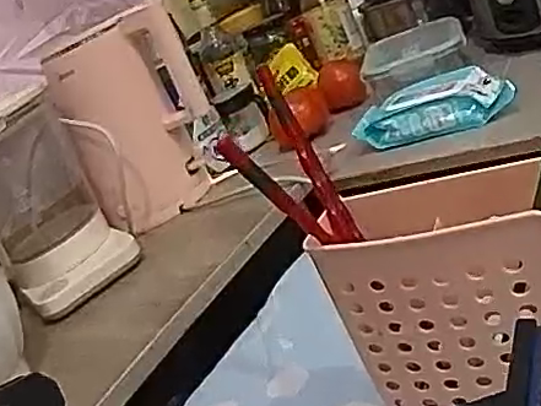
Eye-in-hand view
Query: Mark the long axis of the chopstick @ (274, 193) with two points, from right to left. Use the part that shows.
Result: (333, 245) and (217, 139)
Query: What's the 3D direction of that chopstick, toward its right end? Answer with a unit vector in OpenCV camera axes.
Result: (0.68, 0.59, 0.43)
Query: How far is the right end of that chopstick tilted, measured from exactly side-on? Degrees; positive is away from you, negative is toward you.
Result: 25
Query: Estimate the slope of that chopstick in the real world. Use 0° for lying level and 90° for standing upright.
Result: 69 deg.
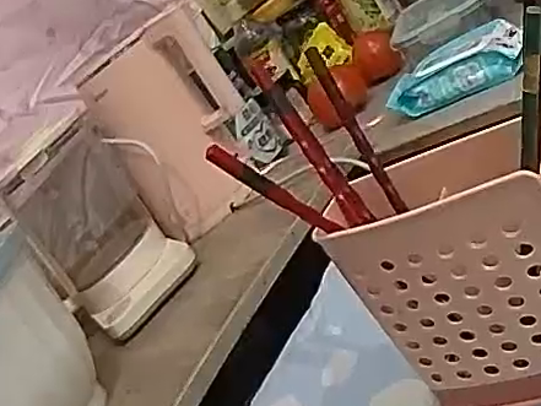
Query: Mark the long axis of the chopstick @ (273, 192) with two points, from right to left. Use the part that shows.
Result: (340, 234) and (206, 148)
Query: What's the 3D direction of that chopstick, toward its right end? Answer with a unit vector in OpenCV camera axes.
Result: (0.82, 0.48, 0.32)
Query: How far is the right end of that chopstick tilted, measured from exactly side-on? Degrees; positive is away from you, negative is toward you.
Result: 18
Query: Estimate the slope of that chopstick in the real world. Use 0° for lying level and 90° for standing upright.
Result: 69 deg.
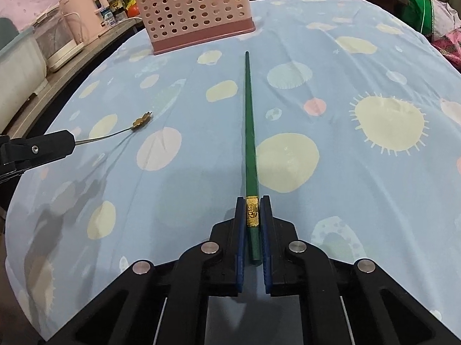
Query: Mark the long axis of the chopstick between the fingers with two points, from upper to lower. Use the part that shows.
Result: (246, 51) and (255, 265)
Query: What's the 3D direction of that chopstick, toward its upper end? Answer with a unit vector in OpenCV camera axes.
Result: (0.03, -0.79, 0.62)
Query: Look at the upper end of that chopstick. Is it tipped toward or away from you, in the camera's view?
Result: Away.
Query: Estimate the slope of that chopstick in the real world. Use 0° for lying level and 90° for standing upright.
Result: 4 deg.
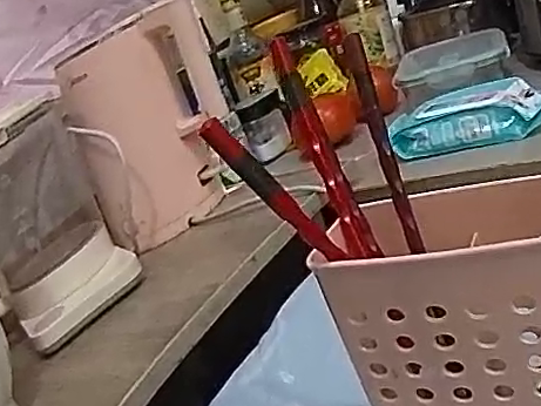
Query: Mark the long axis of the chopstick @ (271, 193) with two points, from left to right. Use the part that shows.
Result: (200, 120) and (345, 265)
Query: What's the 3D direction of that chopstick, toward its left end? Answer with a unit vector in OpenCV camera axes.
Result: (-0.68, -0.63, -0.39)
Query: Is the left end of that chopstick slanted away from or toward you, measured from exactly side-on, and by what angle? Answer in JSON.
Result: {"direction": "toward", "degrees": 23}
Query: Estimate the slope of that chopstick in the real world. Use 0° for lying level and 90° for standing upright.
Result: 68 deg.
